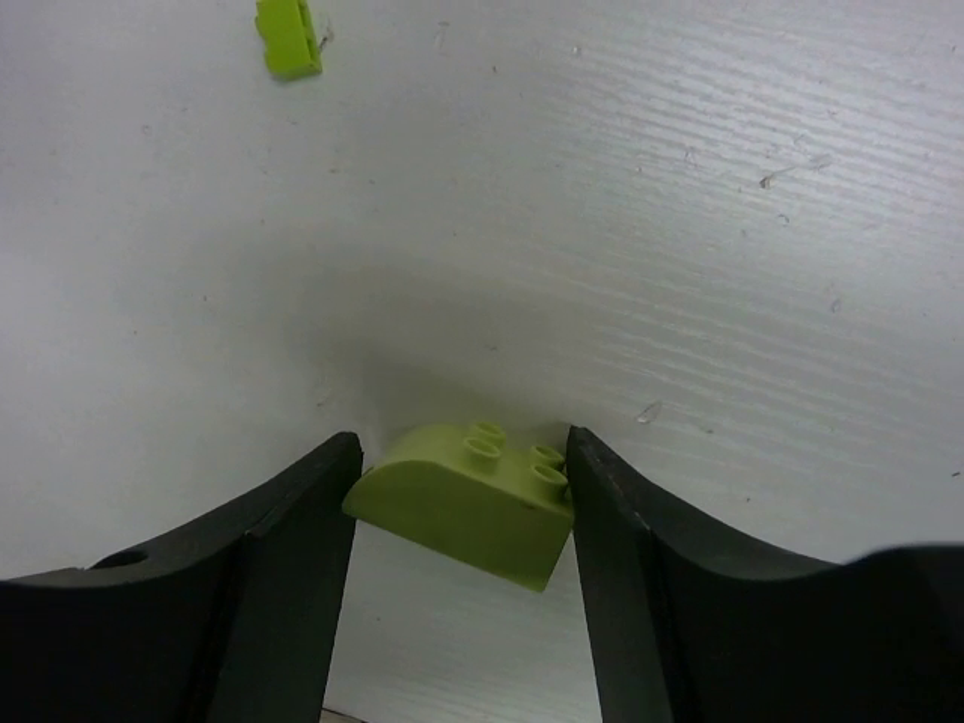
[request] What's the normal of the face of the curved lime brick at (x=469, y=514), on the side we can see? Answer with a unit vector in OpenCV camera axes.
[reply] x=-0.12, y=0.25, z=-0.96
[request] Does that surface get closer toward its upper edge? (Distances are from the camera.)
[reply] Yes
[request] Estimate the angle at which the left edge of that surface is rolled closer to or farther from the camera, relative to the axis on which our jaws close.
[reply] 6 degrees farther
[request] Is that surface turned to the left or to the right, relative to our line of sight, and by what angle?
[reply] 9 degrees left
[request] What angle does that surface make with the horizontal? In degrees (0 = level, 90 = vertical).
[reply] 4 degrees
